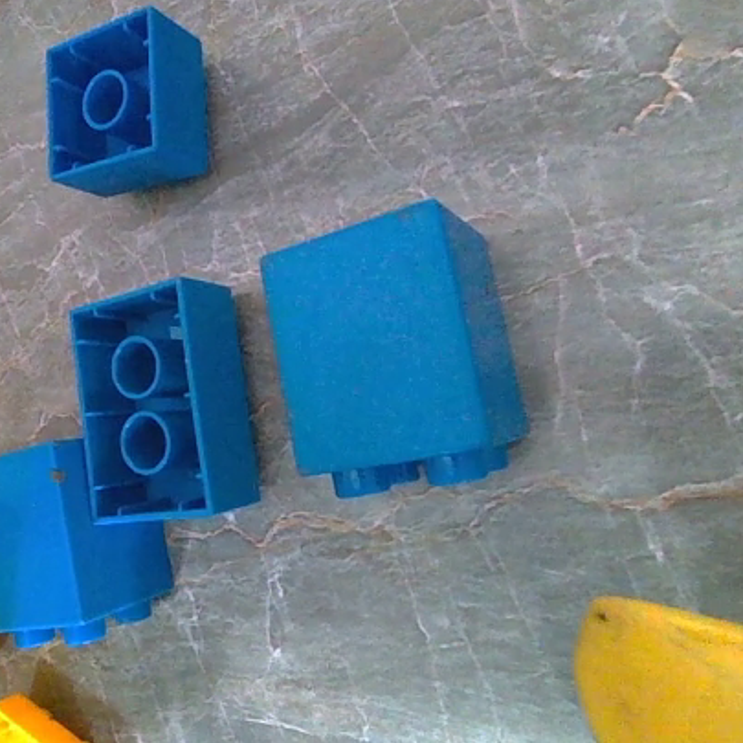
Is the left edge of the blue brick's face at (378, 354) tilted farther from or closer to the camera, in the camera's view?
Farther from the camera
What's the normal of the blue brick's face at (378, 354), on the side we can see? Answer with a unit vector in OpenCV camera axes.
x=-0.36, y=-0.03, z=-0.93
